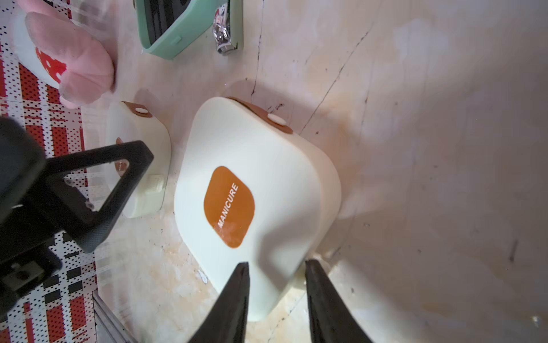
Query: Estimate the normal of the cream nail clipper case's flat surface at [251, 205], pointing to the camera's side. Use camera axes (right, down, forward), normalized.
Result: x=-0.55, y=0.08, z=-0.83
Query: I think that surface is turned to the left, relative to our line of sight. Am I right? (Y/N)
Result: Y
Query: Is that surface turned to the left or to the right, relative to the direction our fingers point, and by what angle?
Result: 35° left
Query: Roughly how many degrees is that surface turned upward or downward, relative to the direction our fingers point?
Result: 21° up
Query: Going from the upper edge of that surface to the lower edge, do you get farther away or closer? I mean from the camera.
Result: farther away
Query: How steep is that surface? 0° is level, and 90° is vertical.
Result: 2°
